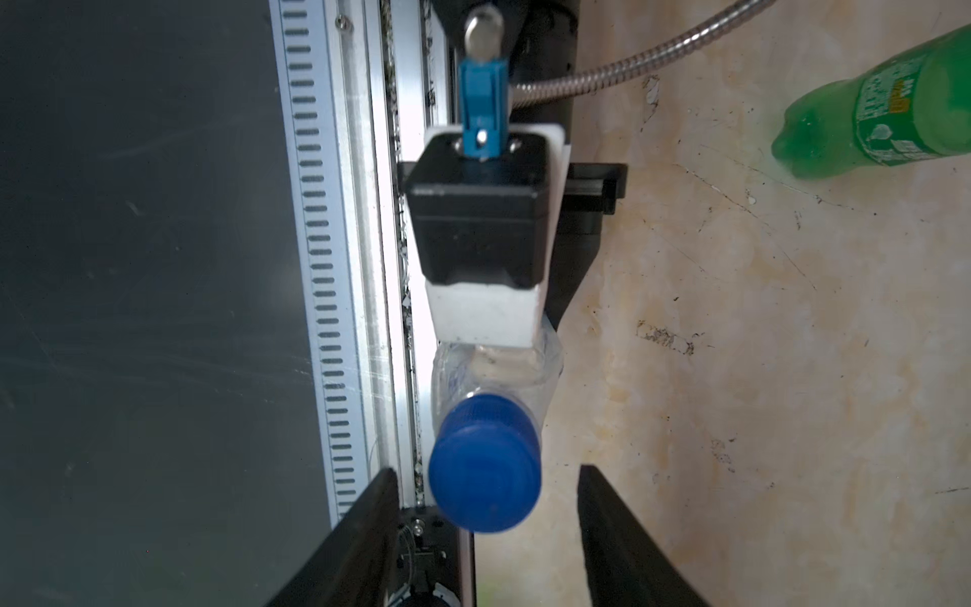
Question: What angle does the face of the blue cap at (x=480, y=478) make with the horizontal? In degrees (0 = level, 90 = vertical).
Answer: 6°.

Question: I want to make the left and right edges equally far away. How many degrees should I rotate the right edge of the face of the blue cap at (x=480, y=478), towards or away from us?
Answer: Turn it 7° away from us.

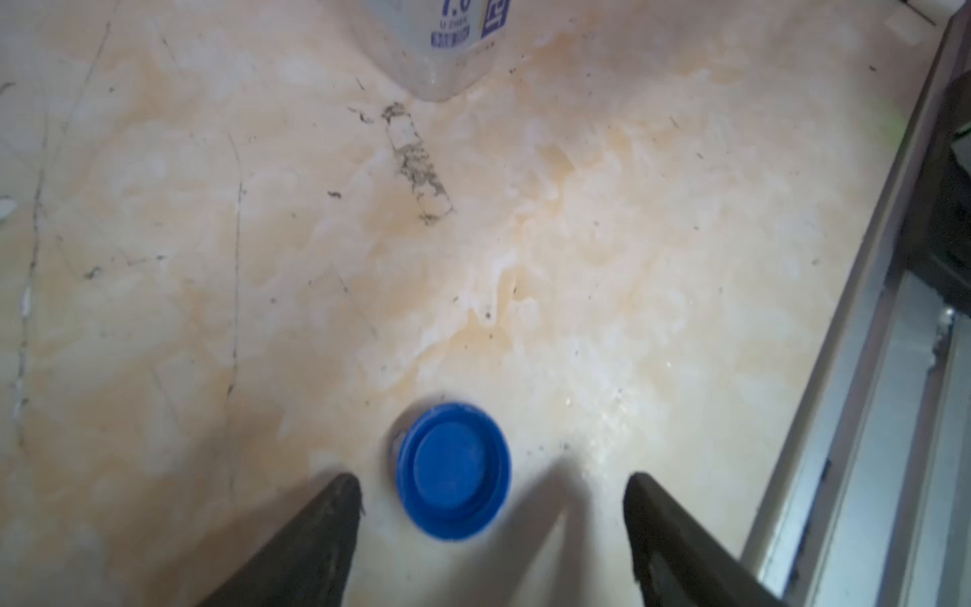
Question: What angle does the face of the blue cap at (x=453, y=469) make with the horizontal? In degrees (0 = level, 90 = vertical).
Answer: 2°.

